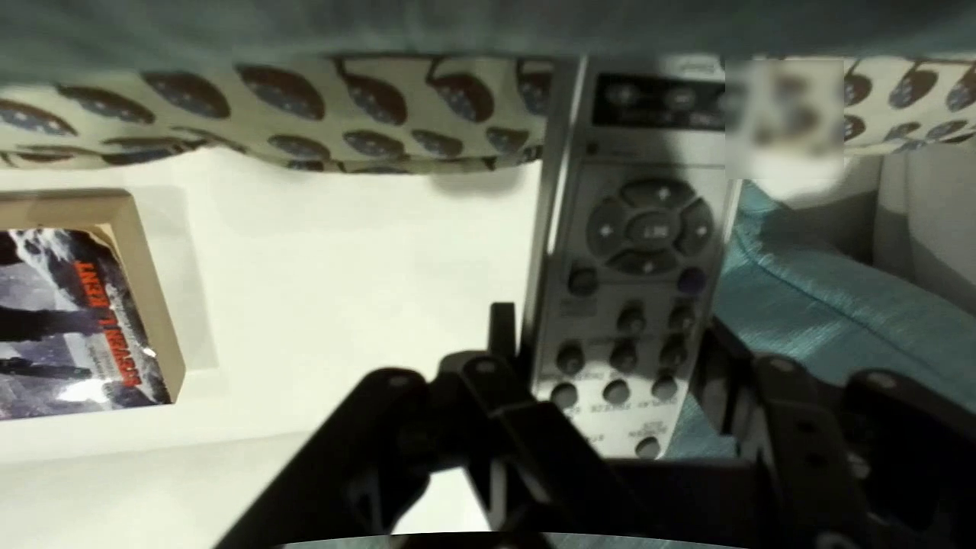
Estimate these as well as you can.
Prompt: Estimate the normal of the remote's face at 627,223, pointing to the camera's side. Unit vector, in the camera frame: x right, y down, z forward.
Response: [0.18, 0.39, -0.90]

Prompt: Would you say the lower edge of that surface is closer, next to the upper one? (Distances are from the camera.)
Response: No

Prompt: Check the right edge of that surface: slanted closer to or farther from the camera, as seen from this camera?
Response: Farther from the camera

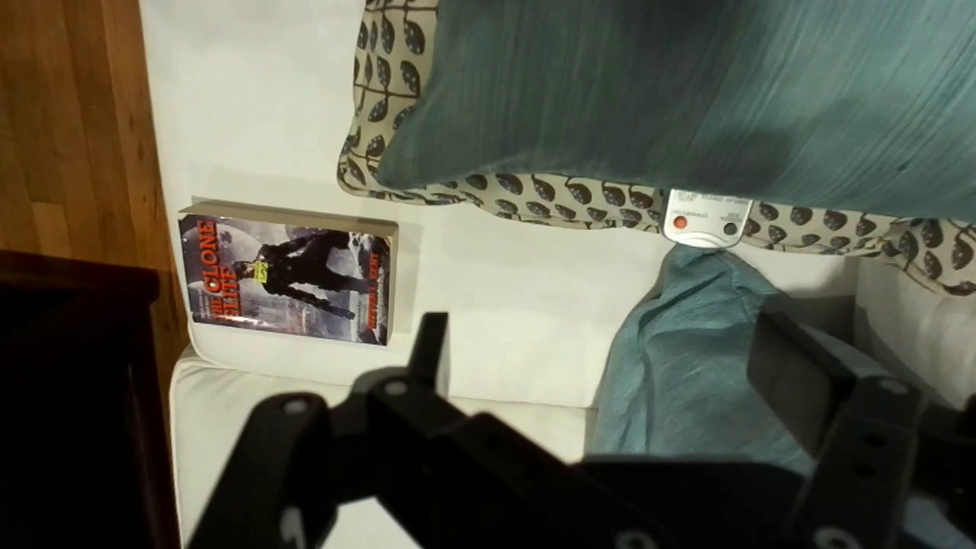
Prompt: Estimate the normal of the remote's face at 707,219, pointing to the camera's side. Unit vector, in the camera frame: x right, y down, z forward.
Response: [-0.04, 0.43, -0.90]

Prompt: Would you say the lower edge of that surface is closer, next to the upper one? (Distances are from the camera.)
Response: No

